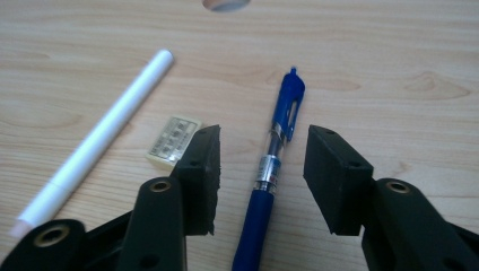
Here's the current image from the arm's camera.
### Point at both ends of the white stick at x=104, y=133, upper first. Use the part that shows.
x=170, y=51 and x=18, y=238

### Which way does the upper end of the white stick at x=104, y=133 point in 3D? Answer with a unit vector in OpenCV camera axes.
x=0.37, y=-0.79, z=0.49

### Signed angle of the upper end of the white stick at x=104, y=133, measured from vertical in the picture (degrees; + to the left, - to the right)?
-39

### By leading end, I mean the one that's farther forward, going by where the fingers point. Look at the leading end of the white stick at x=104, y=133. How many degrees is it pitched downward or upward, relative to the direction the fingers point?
up by 41°

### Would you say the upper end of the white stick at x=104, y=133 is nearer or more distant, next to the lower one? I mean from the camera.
more distant

